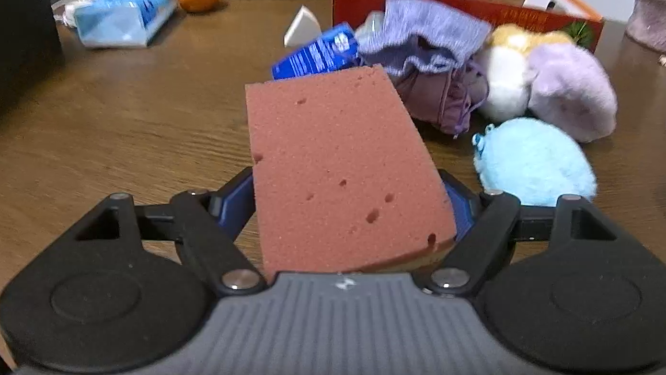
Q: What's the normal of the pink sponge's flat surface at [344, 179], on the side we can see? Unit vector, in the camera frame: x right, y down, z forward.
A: x=-0.05, y=-0.50, z=-0.87
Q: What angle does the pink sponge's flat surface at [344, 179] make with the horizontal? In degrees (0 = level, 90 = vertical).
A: 13°
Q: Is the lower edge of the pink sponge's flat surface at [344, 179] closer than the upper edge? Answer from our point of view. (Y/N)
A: Y
